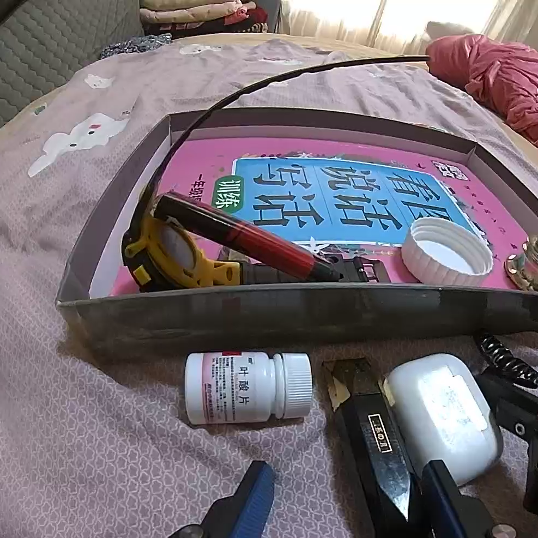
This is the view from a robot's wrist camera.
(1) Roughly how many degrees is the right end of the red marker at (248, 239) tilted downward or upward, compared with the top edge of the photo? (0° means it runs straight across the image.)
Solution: 25° down.
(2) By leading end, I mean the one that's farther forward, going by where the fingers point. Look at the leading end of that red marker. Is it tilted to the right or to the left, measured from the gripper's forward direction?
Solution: Right.
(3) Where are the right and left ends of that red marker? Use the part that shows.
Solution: (337, 284) and (159, 200)
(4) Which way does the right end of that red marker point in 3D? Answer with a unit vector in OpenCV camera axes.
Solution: x=0.88, y=0.44, z=0.15
